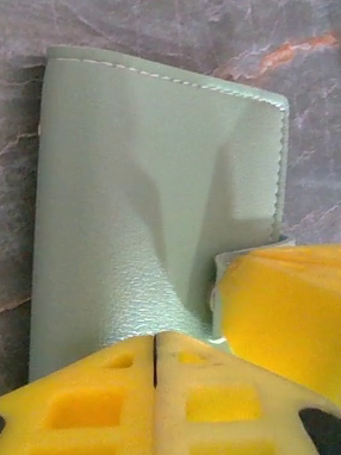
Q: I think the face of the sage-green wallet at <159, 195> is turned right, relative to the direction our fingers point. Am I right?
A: yes
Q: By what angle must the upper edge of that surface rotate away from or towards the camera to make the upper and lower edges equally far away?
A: turn it away from the camera by 8°
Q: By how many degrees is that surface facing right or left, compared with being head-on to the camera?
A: right by 39°
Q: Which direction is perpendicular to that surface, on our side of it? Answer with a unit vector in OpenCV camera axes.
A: x=0.65, y=0.15, z=-0.74
